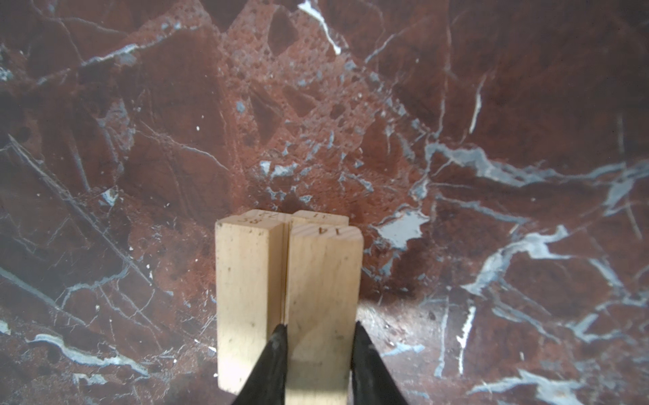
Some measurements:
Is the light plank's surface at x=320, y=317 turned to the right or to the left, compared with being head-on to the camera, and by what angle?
Left by 6°
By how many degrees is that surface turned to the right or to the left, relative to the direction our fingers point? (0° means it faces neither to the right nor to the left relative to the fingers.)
Left by 7°
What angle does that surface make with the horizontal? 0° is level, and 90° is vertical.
8°
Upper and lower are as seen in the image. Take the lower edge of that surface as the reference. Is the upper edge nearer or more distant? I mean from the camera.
Nearer
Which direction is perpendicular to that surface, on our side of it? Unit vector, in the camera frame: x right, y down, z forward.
x=-0.07, y=0.16, z=-0.98
